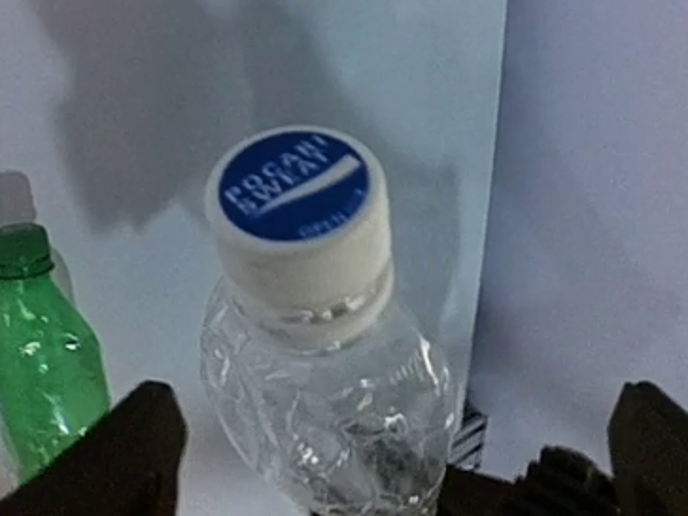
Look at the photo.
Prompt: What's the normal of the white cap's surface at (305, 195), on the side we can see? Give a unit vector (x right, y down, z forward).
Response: (-0.09, -0.50, -0.86)

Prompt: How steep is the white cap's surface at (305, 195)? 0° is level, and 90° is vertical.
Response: 69°

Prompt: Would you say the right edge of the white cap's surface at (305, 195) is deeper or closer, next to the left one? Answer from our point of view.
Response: closer

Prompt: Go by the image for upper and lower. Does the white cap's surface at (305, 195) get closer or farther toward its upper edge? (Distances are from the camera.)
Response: farther

